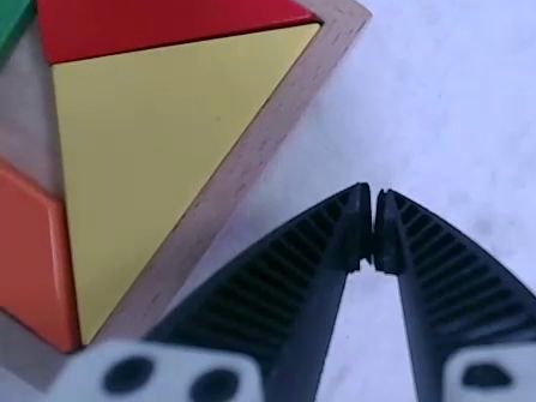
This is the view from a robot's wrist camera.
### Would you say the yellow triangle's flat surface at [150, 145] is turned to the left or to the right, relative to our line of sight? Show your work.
Normal (right, down, forward): (-0.08, 0.00, -1.00)
Result: left

